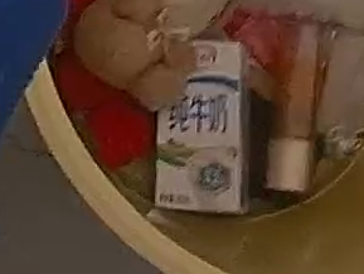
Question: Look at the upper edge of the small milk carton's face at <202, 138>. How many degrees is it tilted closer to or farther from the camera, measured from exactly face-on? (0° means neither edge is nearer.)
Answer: 2° closer

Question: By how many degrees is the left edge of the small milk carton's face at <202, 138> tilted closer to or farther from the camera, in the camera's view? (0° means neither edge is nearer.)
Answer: 3° farther

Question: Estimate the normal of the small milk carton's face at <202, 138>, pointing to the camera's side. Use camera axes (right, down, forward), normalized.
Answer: (-0.08, 0.04, -1.00)

